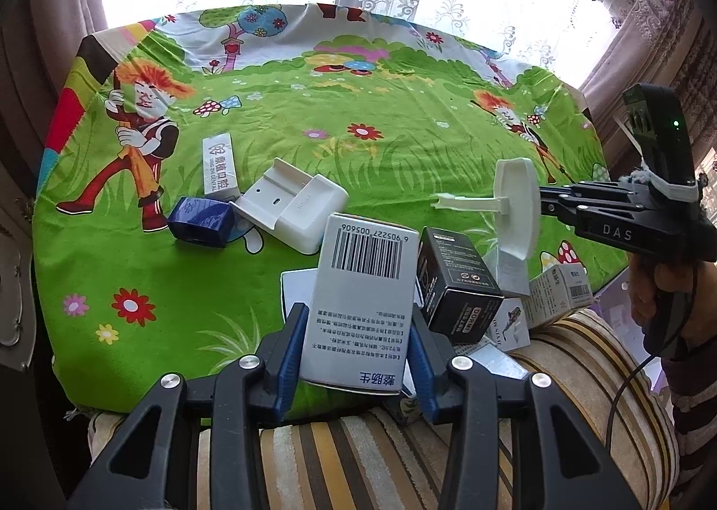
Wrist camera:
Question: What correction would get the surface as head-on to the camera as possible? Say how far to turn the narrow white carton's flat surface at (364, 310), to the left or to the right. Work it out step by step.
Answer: Normal (right, down, forward): [0.16, -0.27, -0.95]
Result: turn it 10 degrees left

